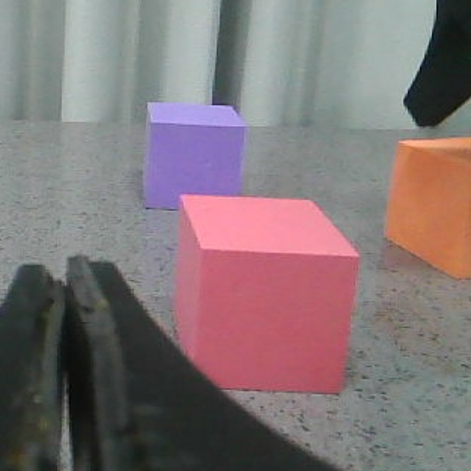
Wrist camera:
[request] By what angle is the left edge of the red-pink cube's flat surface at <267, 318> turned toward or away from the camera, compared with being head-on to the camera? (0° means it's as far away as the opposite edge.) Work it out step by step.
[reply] Normal (right, down, forward): x=0.17, y=0.40, z=-0.90
Result: Toward the camera by 13°.
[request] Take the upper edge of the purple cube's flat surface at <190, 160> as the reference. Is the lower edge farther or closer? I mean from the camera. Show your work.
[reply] Normal (right, down, forward): x=0.14, y=0.40, z=-0.91
Result: Farther.
